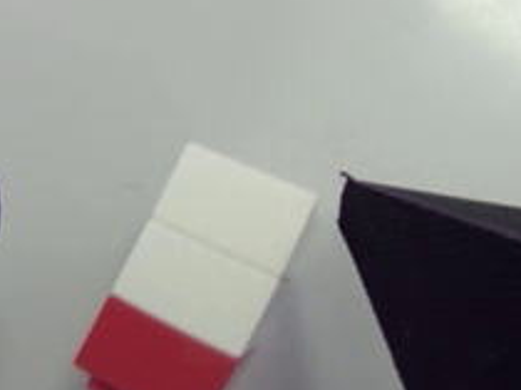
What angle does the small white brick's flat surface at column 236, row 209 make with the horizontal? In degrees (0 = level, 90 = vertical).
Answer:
0°.
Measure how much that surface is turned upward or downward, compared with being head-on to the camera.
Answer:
9° up.
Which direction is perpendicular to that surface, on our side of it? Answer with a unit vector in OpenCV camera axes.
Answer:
(-0.09, -0.17, -0.98)
